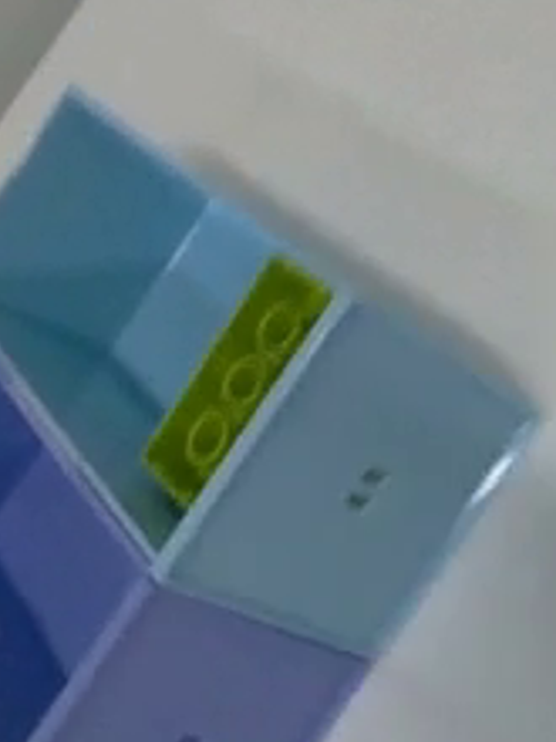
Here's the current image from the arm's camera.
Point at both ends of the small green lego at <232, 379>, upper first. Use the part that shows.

<304, 271> and <158, 490>

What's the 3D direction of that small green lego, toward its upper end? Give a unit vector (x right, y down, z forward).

x=0.55, y=-0.81, z=-0.23

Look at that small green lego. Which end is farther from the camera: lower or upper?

lower

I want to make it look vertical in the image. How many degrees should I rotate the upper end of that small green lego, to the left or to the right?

turn it left by 34 degrees

